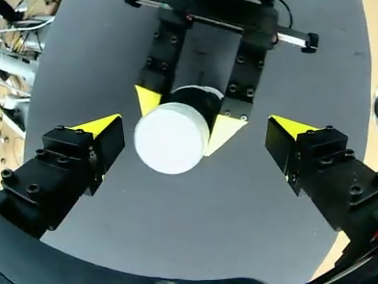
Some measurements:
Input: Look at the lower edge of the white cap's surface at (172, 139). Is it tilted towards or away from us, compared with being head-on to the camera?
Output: away from us
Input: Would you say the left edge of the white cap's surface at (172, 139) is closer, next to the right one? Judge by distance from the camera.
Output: no
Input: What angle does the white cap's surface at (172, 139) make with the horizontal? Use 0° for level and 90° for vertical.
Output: 11 deg
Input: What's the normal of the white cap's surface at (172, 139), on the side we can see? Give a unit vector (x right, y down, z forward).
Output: x=-0.09, y=0.28, z=-0.96
